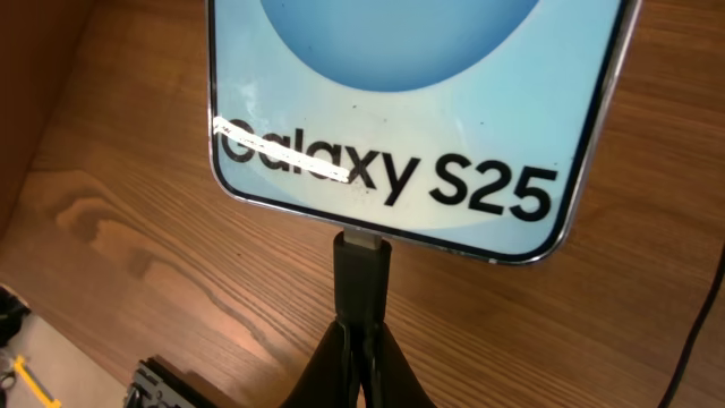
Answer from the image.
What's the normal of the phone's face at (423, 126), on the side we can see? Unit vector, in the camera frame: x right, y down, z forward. (-0.35, 0.25, -0.90)
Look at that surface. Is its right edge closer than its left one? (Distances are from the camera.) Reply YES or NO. YES
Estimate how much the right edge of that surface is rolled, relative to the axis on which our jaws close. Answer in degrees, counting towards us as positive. 21
